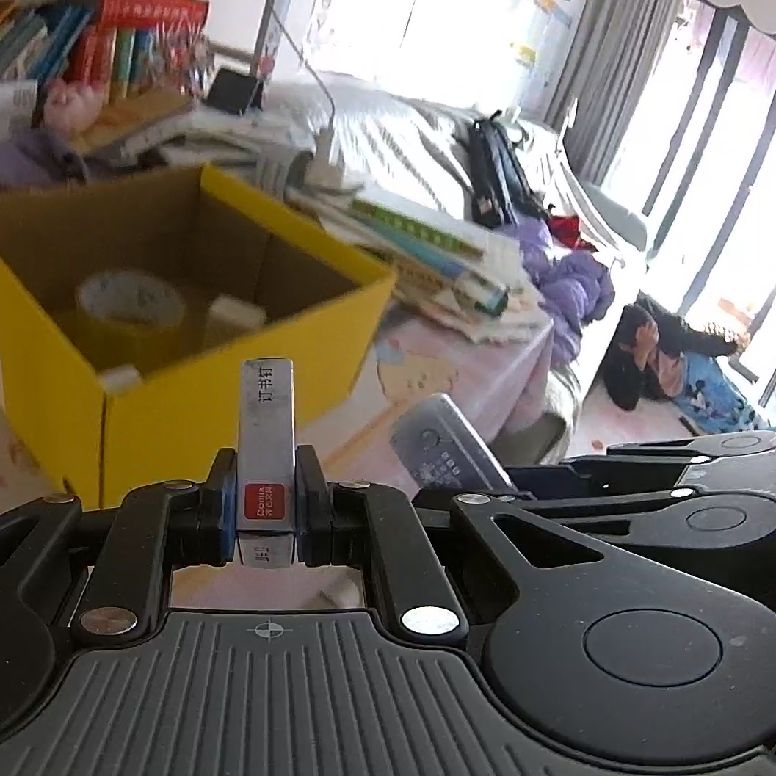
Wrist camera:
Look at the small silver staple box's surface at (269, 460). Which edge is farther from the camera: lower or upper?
upper
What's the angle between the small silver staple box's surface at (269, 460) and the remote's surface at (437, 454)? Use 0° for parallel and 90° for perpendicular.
62°
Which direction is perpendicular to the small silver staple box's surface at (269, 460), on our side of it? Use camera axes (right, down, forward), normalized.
[0.16, -0.69, -0.71]
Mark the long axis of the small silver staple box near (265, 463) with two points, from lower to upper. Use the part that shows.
(265, 567) and (266, 358)
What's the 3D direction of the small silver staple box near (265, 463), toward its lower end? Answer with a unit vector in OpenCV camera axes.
[0.16, 0.73, -0.66]
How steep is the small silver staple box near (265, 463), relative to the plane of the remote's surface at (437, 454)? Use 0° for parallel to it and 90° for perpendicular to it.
34°
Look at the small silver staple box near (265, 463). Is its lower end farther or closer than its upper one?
closer
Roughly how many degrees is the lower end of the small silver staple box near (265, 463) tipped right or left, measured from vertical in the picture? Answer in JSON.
{"direction": "none", "degrees": 0}
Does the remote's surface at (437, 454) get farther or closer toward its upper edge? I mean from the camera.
closer
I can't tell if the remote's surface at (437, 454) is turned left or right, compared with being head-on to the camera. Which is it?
left
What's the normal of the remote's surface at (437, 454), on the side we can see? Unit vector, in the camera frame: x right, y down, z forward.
[-0.50, 0.08, -0.86]
